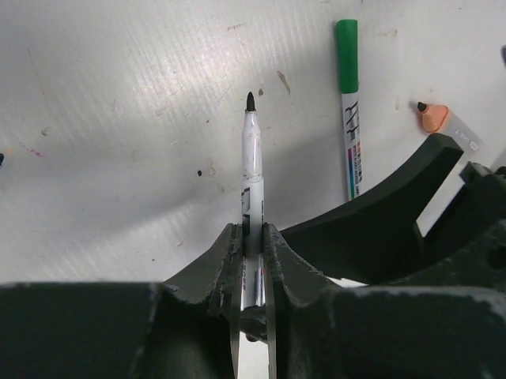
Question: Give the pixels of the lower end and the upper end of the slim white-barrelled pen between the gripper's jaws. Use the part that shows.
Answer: column 254, row 308 and column 250, row 92

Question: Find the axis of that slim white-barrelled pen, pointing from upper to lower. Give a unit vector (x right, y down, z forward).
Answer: x=0.02, y=0.93, z=0.37

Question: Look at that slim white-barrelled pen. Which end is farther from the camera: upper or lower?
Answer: lower

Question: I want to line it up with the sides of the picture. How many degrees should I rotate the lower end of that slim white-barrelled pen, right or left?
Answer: turn it left by 1°

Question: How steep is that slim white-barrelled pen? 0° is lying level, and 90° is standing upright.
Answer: 2°

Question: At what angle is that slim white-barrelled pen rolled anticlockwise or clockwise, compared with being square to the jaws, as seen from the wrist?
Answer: anticlockwise by 1°

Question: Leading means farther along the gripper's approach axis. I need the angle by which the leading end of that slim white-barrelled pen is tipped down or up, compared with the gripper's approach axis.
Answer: up by 62°

